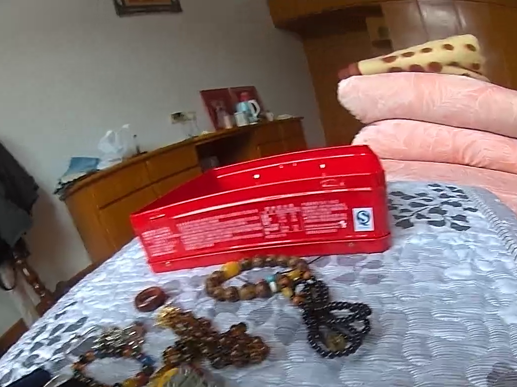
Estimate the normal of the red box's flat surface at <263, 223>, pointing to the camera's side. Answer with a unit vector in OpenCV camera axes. (-0.26, 0.26, -0.93)
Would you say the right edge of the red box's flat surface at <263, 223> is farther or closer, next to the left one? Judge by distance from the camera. closer
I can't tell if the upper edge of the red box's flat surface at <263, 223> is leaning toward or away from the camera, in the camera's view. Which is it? toward
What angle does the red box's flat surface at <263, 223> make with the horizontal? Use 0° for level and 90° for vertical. 90°
